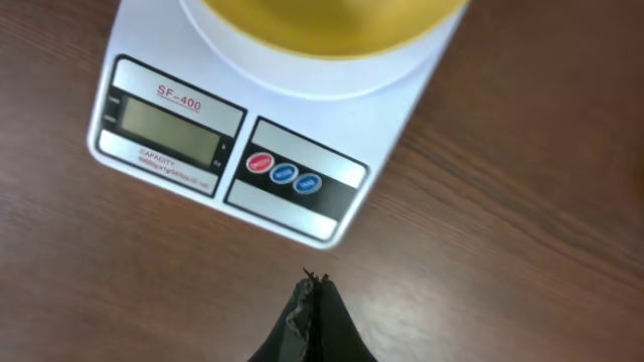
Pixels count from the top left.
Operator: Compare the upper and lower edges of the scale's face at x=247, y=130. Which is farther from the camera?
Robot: Lower.
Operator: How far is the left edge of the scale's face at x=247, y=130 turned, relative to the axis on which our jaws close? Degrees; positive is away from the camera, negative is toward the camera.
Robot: -2
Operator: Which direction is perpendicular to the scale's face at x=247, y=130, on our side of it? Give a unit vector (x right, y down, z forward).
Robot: (0.03, 0.35, -0.94)
